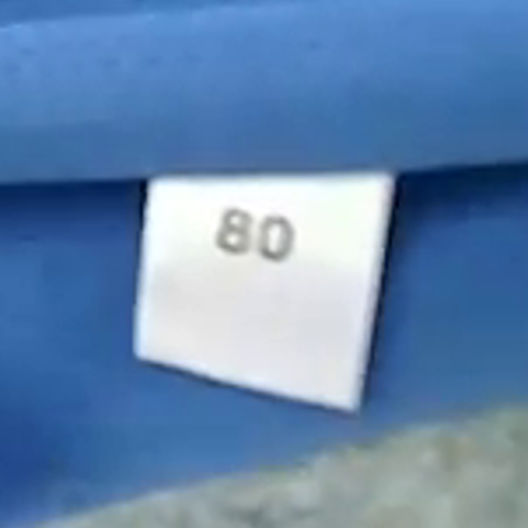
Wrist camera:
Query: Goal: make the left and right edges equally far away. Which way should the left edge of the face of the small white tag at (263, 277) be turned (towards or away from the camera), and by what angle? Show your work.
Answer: Normal (right, down, forward): [0.07, 0.41, -0.91]
Result: Turn it away from the camera by 4°
